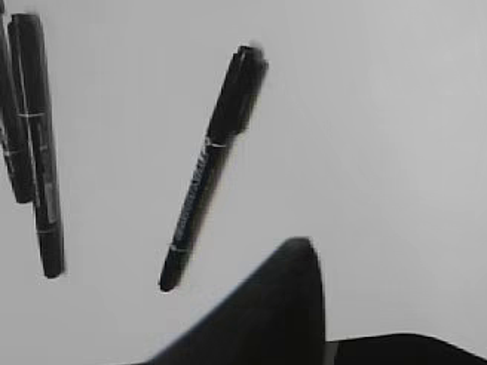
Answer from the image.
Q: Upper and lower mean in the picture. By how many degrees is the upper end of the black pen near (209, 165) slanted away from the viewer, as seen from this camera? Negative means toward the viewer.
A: -29
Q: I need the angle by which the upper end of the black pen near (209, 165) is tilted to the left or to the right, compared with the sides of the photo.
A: 21 degrees right
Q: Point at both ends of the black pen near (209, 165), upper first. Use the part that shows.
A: (253, 47) and (162, 290)
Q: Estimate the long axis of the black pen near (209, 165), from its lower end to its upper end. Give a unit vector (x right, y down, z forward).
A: [0.30, -0.83, -0.47]
